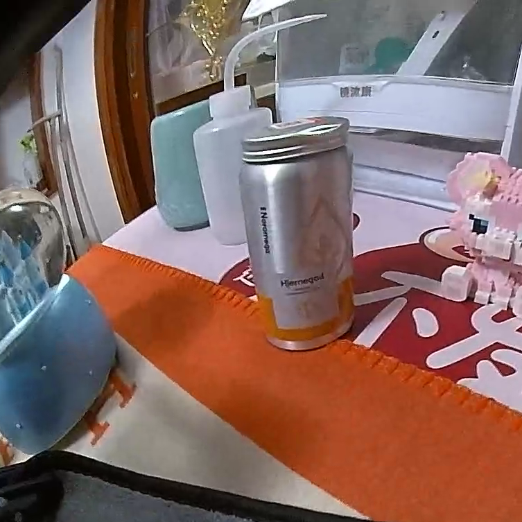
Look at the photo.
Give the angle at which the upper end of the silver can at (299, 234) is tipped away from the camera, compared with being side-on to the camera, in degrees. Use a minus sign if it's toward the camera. -19
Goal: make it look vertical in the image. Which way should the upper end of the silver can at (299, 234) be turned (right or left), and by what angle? turn it right by 3°
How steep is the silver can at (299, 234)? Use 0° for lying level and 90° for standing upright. 82°
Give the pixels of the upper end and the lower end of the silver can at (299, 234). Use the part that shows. (298, 120) and (310, 349)
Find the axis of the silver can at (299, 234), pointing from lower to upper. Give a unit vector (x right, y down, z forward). (-0.17, -0.92, -0.35)
